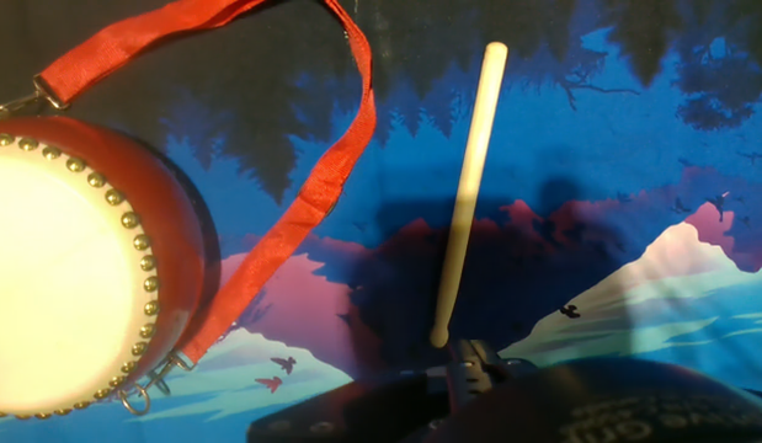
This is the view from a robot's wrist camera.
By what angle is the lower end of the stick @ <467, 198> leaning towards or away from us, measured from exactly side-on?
away by 7°
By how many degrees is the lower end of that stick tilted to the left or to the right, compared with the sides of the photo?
left by 11°
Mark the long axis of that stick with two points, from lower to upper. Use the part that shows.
<437, 347> and <498, 42>
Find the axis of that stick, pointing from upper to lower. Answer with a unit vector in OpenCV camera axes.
[-0.17, 0.97, 0.18]
